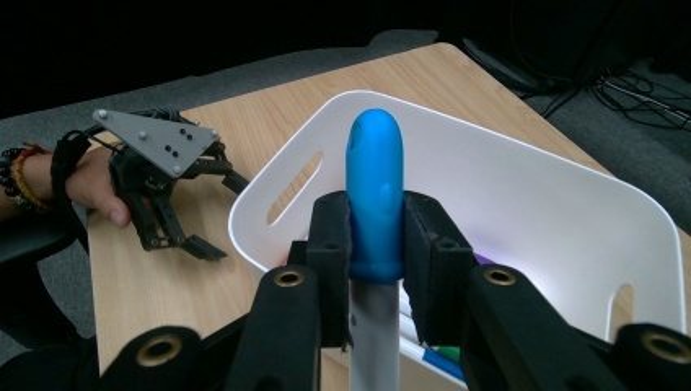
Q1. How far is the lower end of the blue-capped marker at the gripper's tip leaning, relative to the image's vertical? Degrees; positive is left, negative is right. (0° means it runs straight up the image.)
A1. 3

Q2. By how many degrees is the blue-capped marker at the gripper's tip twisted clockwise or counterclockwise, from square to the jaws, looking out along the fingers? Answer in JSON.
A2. {"direction": "clockwise", "degrees": 3}

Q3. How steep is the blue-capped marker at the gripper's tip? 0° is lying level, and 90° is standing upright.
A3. 32 degrees.

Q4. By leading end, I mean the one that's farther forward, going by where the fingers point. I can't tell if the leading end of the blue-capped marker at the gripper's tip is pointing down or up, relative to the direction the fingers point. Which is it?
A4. Up.

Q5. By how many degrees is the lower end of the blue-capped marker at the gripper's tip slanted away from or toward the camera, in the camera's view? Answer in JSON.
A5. {"direction": "toward", "degrees": 5}

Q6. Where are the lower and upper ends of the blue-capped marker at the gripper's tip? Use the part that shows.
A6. (372, 282) and (381, 110)

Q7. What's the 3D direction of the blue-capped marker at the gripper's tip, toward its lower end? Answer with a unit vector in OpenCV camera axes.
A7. x=-0.06, y=1.00, z=-0.07

